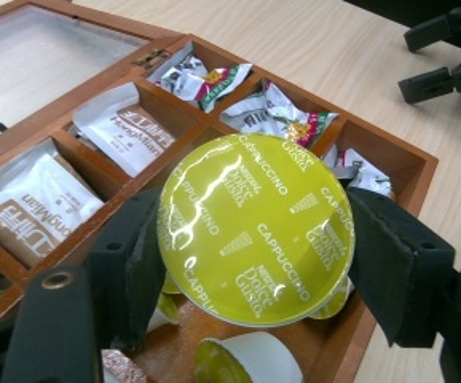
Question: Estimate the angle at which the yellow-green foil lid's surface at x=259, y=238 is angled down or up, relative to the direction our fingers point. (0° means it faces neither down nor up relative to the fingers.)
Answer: 33 deg up

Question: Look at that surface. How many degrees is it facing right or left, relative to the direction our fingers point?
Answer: 1 deg left

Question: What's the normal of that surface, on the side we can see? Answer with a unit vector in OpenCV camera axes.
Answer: (0.00, -0.26, -0.97)

